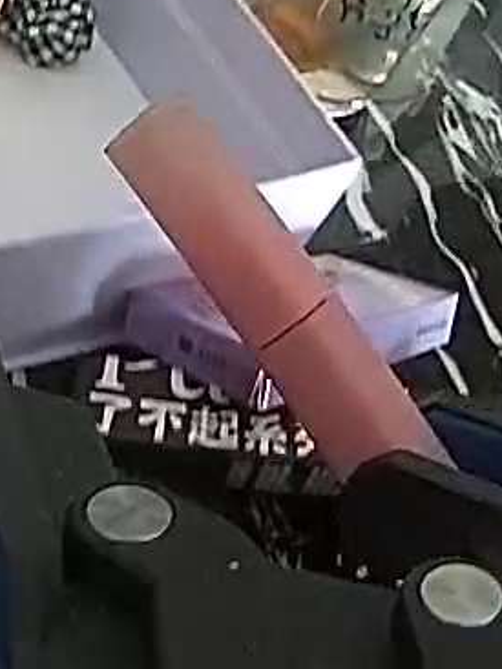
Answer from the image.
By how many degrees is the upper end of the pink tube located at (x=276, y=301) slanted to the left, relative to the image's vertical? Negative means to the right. 36
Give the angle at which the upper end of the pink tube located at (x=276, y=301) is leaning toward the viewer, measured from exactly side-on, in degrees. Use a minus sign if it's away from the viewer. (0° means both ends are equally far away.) 0
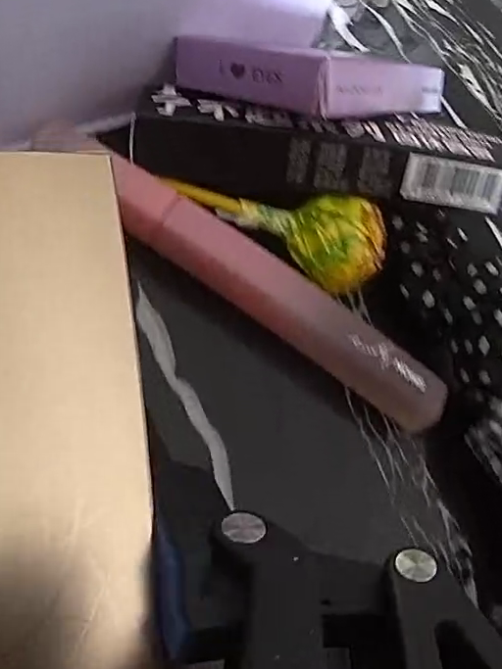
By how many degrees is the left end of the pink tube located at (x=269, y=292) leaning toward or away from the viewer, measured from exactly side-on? toward by 8 degrees
